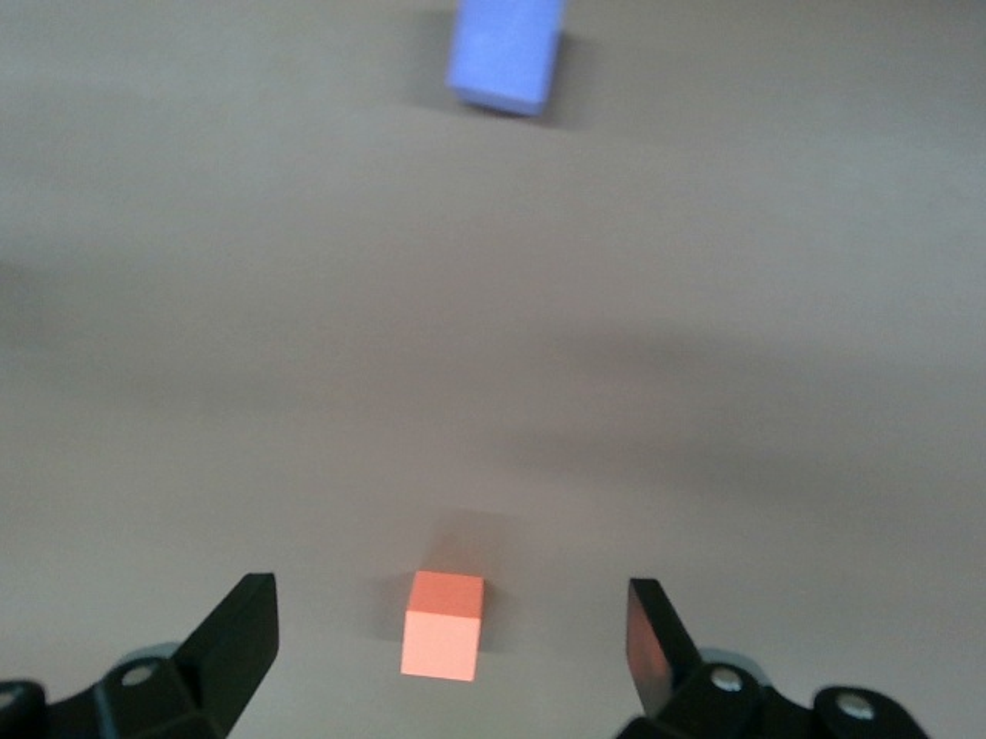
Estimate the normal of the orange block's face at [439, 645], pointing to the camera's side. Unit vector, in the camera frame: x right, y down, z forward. [-0.02, 0.23, -0.97]
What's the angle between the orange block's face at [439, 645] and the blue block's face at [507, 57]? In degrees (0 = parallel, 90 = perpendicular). 4°
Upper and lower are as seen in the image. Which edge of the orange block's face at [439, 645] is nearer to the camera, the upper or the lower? the upper edge
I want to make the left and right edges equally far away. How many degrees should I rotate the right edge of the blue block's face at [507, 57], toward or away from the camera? turn it 1° toward the camera
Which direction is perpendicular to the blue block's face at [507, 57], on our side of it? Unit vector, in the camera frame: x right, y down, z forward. [0.00, 0.30, -0.95]
